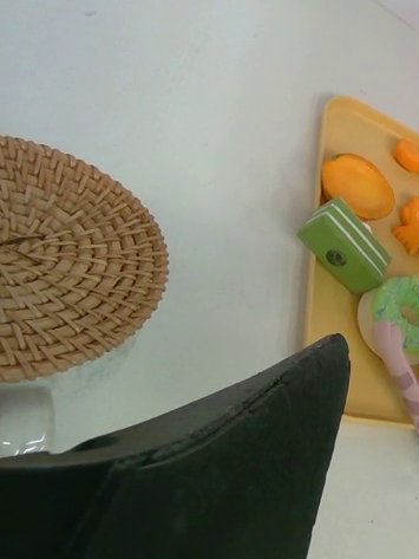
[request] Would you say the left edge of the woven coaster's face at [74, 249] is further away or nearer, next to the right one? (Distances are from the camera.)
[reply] Nearer
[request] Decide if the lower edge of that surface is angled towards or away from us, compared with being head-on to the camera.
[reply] Towards
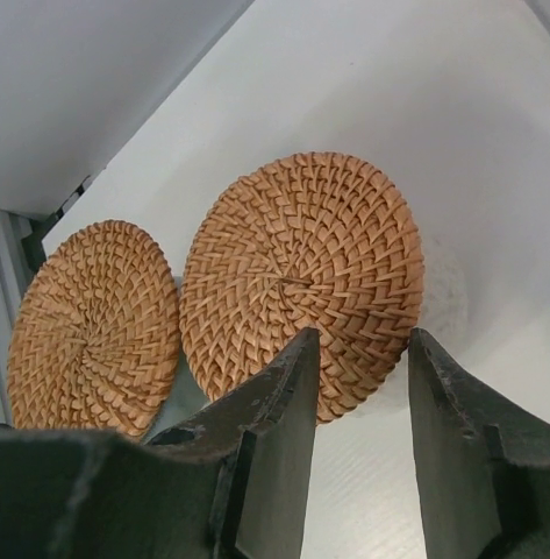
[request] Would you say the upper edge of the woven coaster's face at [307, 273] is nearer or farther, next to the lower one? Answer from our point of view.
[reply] Farther
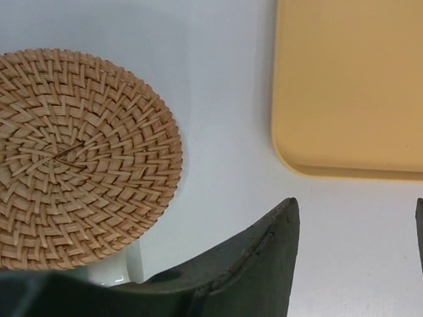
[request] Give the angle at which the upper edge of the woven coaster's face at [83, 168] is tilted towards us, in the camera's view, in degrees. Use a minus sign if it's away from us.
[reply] -2
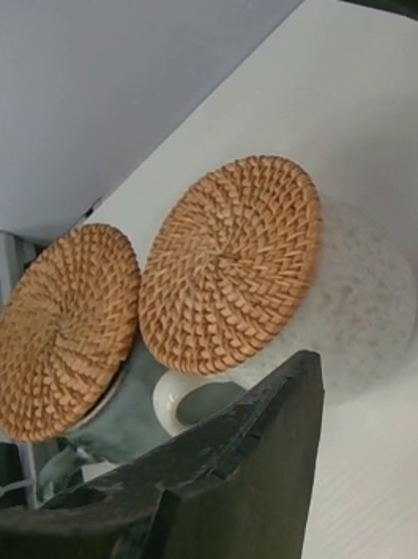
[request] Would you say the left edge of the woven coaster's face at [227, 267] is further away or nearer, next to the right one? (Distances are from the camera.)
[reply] Further away
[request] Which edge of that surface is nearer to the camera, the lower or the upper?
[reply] Lower
